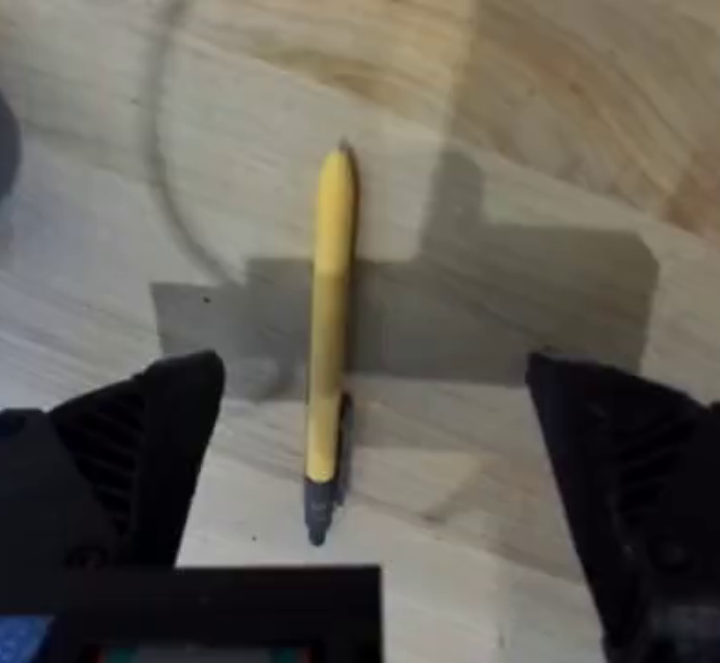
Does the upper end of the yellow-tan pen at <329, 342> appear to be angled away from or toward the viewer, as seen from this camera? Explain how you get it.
Ends: upper <340, 144>; lower <318, 544>
Axis, lower to upper (right, down, forward): x=0.07, y=-0.87, z=-0.49
Result: toward the viewer
